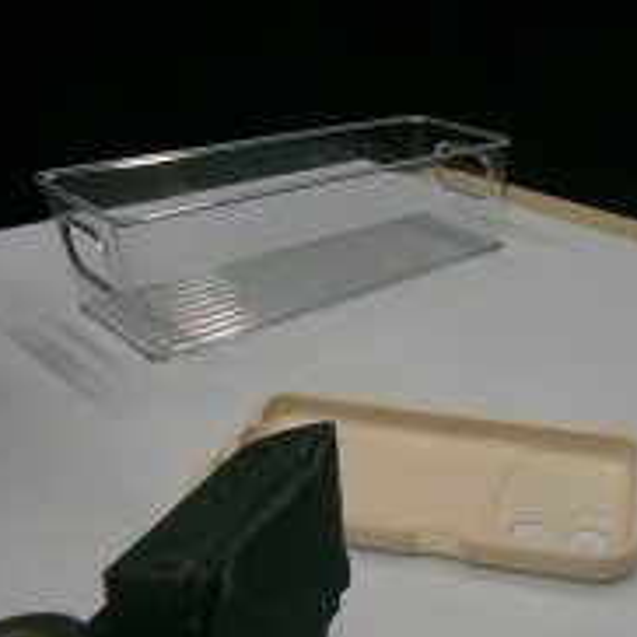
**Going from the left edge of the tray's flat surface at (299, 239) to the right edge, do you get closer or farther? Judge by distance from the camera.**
Farther.

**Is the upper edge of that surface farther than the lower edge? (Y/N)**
N

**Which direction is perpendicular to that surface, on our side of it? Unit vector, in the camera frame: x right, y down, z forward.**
(0.55, 0.35, -0.76)

